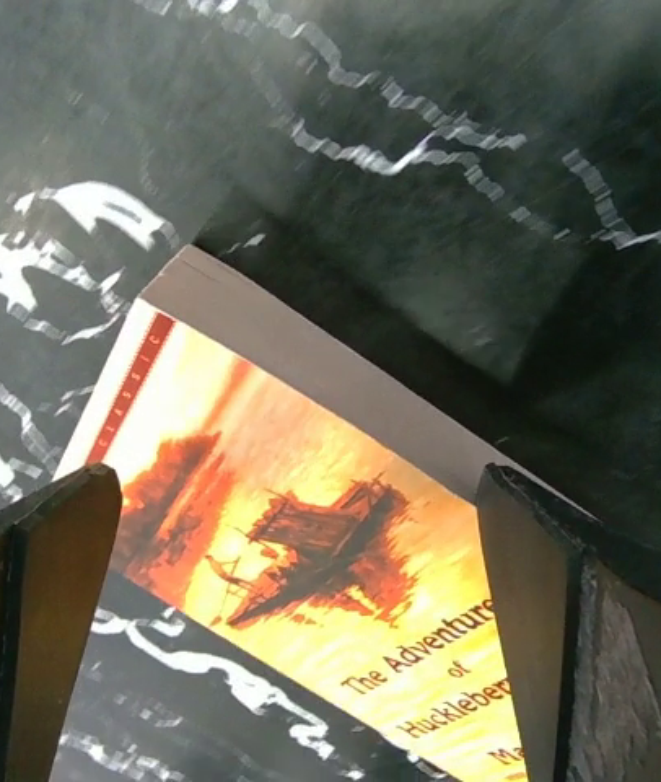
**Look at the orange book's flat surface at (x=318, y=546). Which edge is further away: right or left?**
Left

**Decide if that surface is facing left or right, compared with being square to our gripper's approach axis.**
Left

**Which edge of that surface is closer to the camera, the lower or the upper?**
Upper

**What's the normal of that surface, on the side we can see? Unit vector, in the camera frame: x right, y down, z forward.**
[-0.24, 0.58, -0.78]

